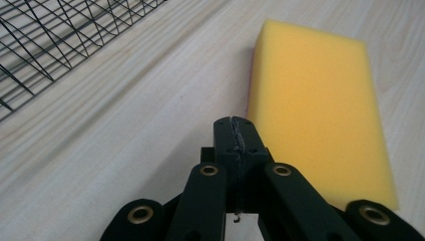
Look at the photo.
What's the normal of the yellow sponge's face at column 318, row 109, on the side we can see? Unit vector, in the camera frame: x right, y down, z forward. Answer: [0.11, -0.38, -0.92]
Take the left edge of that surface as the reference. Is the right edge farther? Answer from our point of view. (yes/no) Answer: Yes.
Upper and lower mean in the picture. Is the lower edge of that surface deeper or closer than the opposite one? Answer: Closer.
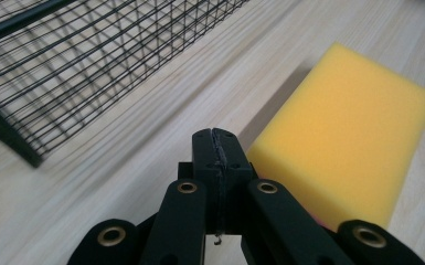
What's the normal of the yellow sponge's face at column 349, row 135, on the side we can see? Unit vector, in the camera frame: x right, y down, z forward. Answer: [0.14, -0.49, -0.86]
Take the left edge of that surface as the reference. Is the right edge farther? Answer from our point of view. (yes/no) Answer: Yes.
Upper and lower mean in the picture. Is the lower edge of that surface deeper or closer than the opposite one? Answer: Closer.
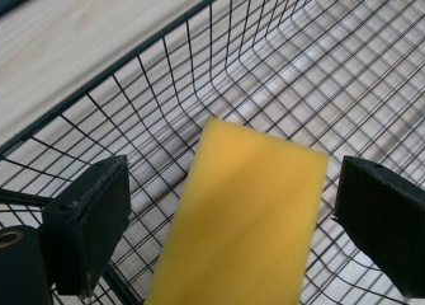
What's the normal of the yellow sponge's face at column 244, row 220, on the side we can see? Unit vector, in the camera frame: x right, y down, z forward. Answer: [0.04, -0.25, -0.97]
